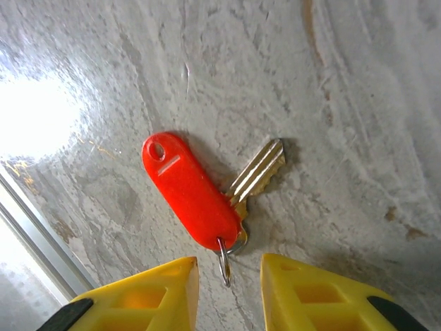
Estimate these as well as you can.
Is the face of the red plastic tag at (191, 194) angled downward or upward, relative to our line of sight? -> down
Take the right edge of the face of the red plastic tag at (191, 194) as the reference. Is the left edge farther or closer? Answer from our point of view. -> farther
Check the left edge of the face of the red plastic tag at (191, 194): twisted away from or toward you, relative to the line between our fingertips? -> away
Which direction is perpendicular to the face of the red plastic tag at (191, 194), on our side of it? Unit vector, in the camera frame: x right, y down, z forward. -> x=-0.43, y=0.31, z=-0.85
